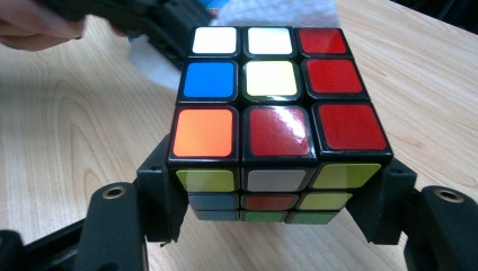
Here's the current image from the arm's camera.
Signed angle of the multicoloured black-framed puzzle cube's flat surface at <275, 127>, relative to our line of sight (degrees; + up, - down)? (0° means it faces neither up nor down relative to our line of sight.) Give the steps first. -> Normal (right, down, forward): x=-0.01, y=-0.54, z=-0.84
Result: 35
